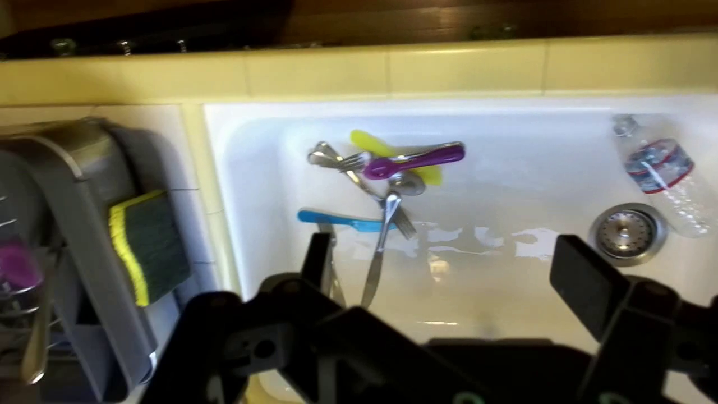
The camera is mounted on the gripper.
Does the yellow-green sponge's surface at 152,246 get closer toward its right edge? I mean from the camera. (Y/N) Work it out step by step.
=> Normal (right, down, forward): (0.95, -0.04, -0.30)
Result: N
